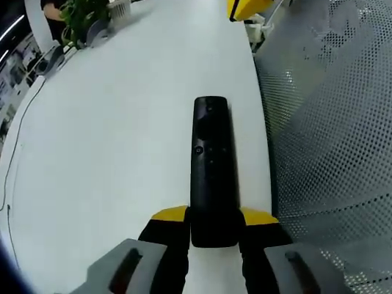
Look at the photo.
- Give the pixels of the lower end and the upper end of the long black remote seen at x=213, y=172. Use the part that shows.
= x=216, y=247 and x=210, y=96
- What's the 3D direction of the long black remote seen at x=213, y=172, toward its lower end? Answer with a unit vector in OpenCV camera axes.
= x=-0.02, y=0.91, z=-0.41
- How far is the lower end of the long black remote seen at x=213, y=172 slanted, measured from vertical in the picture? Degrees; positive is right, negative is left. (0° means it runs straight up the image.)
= 2
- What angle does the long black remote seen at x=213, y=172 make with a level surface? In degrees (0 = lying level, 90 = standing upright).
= 1 degree.
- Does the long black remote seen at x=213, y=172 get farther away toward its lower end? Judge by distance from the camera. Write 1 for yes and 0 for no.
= 0
